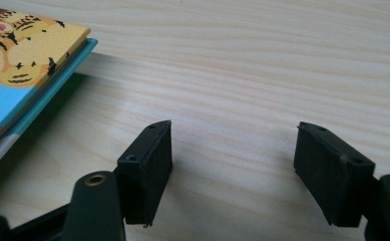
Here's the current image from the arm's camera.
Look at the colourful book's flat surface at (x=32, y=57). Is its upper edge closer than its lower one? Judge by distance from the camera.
no
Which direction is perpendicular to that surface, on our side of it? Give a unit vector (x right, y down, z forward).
[-0.04, -0.51, -0.86]
